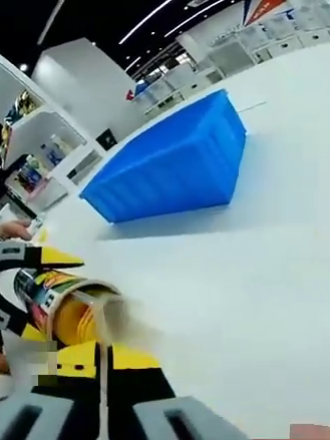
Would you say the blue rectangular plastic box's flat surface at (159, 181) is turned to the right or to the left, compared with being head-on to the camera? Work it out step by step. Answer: Normal (right, down, forward): (-0.37, 0.77, -0.53)
Result: Left.
